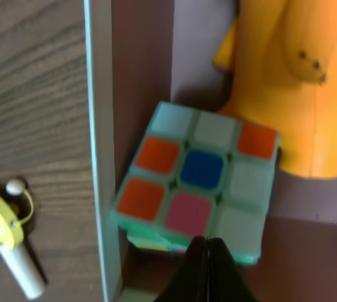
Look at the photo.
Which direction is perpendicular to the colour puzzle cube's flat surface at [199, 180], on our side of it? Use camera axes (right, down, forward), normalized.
[-0.11, -0.39, -0.91]

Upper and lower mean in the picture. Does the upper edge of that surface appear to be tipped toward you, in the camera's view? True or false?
false

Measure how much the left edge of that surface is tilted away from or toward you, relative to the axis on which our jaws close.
toward me by 1°

